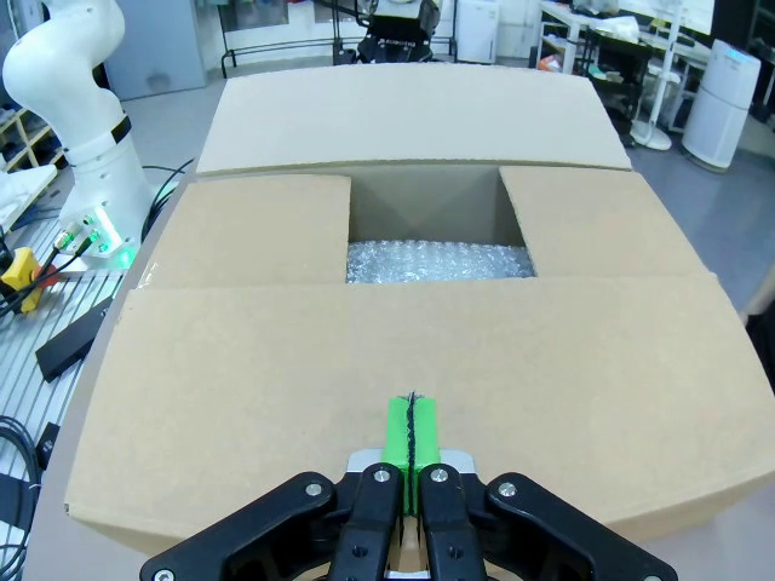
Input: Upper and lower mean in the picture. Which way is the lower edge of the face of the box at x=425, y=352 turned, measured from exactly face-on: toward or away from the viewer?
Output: Toward the viewer.
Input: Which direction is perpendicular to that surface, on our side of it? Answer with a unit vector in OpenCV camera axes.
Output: x=-0.02, y=-0.71, z=-0.70
